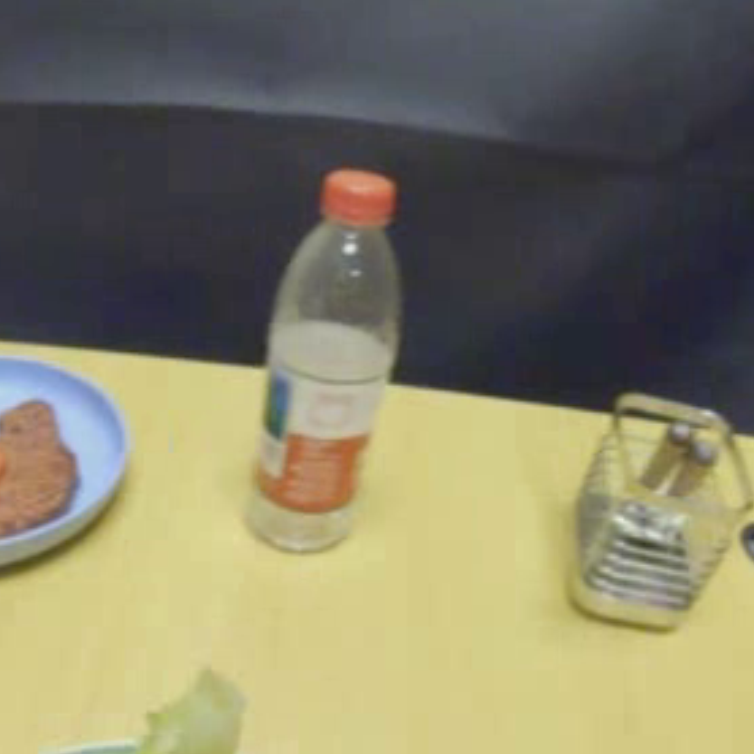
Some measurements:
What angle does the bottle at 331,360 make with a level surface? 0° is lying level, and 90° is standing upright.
85 degrees.
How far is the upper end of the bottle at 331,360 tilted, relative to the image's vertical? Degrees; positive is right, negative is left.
10
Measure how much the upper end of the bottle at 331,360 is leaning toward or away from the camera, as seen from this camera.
Toward by 24 degrees.
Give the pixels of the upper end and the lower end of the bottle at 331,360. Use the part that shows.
360,170 and 294,551
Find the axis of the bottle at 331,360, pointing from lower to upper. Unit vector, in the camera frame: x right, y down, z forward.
(0.17, -0.90, -0.40)
